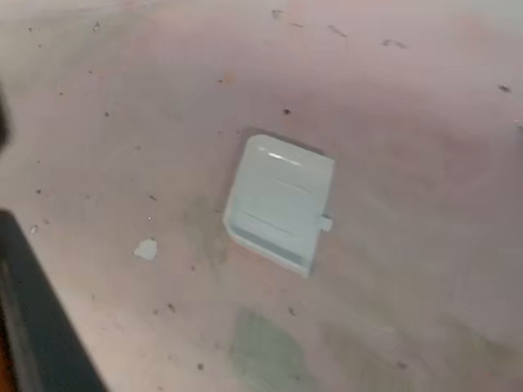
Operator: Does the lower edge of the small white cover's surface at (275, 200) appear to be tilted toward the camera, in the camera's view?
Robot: yes
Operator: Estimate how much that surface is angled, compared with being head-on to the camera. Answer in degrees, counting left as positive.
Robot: 0
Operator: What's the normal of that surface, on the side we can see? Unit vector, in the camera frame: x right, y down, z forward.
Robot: (-0.01, -0.18, -0.98)
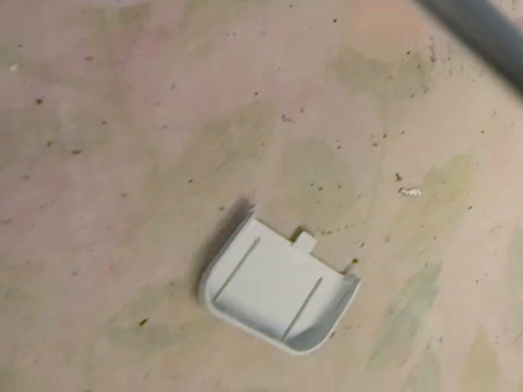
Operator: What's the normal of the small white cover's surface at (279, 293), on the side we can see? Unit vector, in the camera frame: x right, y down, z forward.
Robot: (0.48, 0.00, -0.88)
